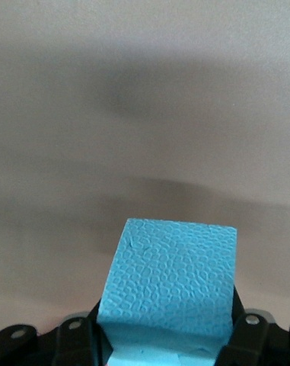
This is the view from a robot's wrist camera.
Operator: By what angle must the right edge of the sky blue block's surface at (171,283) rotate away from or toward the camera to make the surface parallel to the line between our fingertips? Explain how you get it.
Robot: Normal (right, down, forward): x=-0.09, y=-0.75, z=-0.65
Line between the fingertips: x=0.99, y=-0.01, z=-0.15
Result: turn it 1 deg toward the camera
